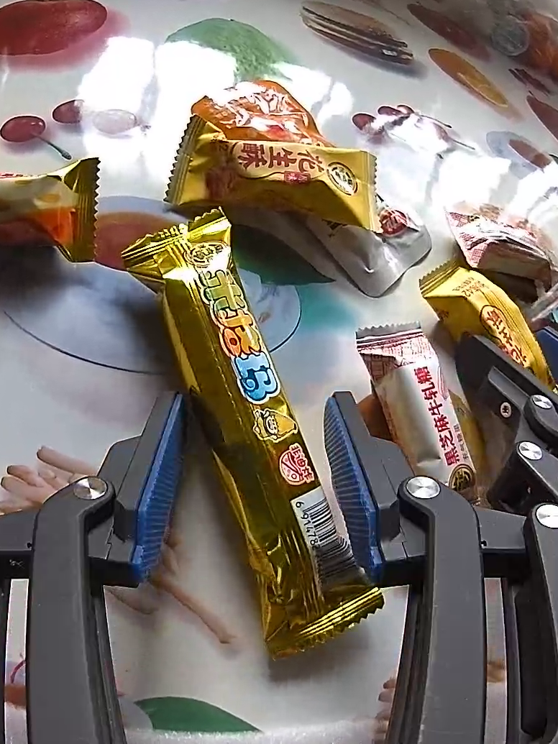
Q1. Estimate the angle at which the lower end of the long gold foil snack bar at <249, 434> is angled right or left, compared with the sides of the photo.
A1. right by 21 degrees

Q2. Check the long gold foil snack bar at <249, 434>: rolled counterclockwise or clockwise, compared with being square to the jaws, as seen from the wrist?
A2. counterclockwise

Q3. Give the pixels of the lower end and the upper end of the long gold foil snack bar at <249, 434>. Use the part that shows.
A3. <334, 639> and <172, 222>

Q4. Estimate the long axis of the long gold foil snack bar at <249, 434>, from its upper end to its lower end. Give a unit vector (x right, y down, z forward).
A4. x=0.37, y=0.92, z=-0.13

